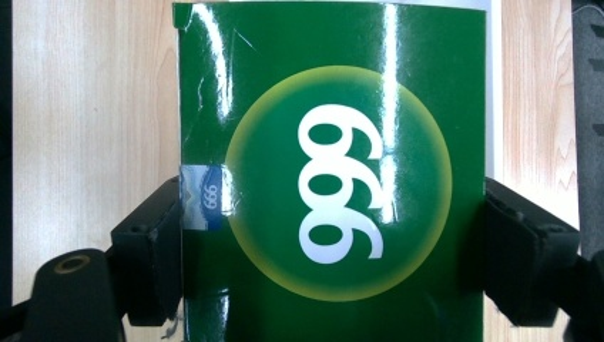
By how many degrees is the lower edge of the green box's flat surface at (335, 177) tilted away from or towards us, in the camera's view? Away from us by 4°.
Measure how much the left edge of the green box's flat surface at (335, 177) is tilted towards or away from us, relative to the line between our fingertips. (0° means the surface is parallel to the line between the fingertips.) Towards us by 2°.
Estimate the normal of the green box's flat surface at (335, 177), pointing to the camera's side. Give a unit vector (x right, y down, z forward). x=0.04, y=0.04, z=-1.00
